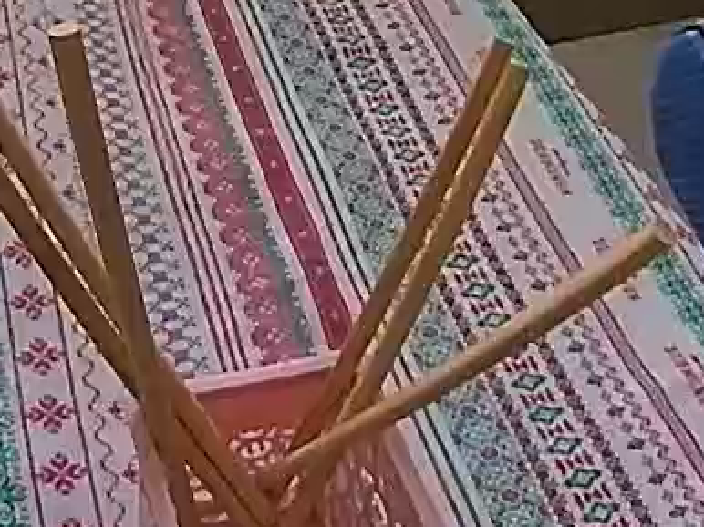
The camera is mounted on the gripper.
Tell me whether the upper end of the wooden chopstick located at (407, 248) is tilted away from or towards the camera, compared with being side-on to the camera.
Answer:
Towards
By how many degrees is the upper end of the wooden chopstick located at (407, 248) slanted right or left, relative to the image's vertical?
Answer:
Right by 26°
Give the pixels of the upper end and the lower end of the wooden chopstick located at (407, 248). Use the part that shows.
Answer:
(502, 42) and (302, 447)
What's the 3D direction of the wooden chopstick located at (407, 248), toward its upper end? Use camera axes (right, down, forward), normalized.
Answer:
(0.41, -0.87, -0.27)
